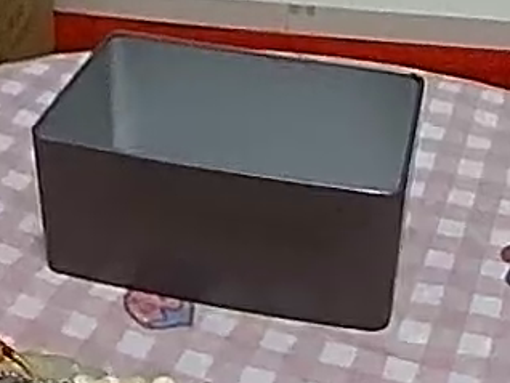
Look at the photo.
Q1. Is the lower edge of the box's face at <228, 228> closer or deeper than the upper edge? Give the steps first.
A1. Normal (right, down, forward): [-0.21, 0.55, -0.80]
Result: Deeper.

